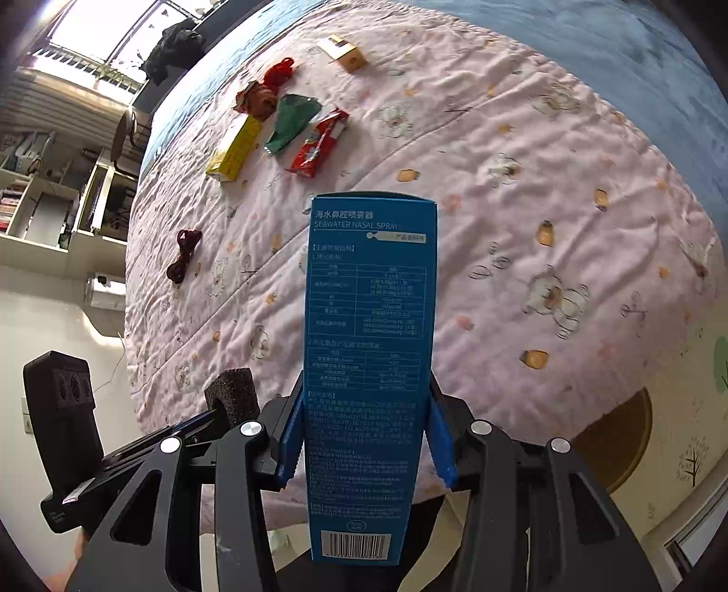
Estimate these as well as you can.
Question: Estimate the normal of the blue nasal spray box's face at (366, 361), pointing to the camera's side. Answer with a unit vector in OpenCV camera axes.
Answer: (0.00, -0.02, -1.00)

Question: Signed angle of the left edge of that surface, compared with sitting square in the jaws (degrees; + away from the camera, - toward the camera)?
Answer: 1

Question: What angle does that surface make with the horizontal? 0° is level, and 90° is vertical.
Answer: 27 degrees

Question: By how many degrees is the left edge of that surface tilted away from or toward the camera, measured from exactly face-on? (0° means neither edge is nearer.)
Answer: Toward the camera by 1 degree

